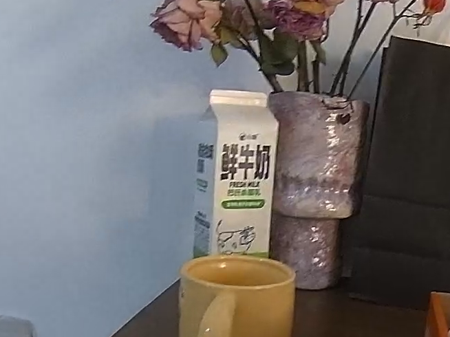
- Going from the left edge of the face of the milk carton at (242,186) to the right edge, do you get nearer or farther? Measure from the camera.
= Farther.
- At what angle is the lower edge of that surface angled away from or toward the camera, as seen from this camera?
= Away by 7°.
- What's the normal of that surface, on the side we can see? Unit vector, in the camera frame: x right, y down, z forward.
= x=0.34, y=0.08, z=-0.94
